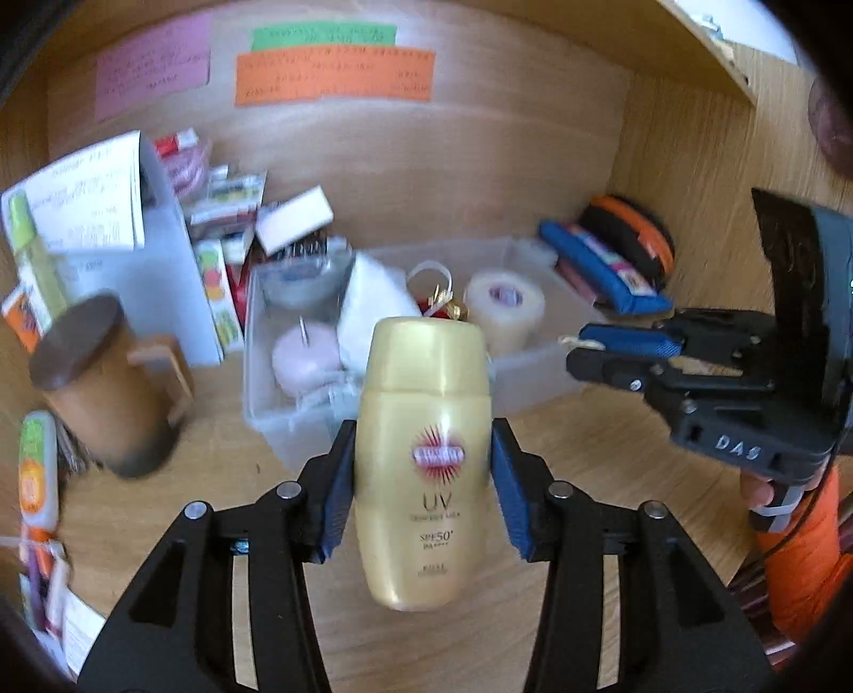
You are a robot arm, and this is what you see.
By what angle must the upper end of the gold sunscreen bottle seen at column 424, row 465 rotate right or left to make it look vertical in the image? Turn it left by 2 degrees.
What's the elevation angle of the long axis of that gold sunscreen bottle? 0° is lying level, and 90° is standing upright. 32 degrees.
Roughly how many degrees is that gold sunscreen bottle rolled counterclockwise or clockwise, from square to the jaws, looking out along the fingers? Clockwise by 2 degrees.
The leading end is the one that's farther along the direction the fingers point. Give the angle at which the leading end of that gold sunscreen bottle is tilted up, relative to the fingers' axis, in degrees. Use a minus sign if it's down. 59
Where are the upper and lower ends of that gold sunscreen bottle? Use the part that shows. column 429, row 317 and column 419, row 611
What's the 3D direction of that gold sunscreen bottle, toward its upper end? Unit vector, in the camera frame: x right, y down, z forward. x=0.03, y=-0.96, z=0.27
